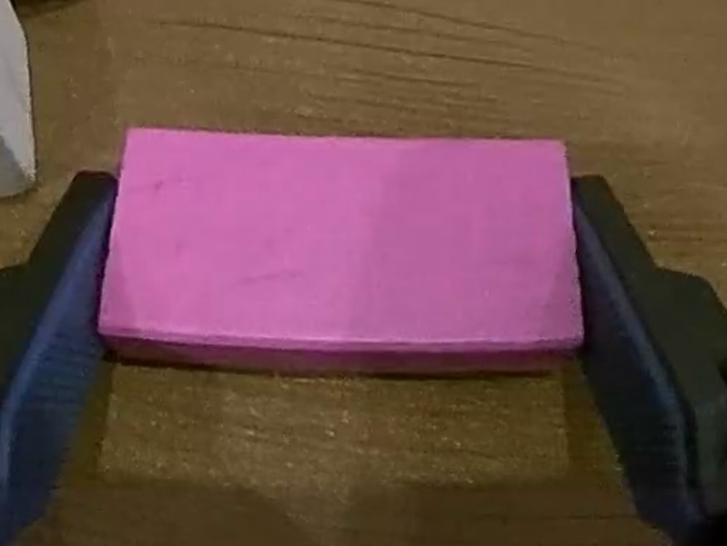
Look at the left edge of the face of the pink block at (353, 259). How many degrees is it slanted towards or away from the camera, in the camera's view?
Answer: 0°
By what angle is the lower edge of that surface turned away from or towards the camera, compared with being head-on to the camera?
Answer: 20° towards
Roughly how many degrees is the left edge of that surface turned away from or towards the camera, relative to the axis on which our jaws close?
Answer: 2° away
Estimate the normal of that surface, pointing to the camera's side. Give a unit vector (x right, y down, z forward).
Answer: (0.01, -0.32, -0.95)
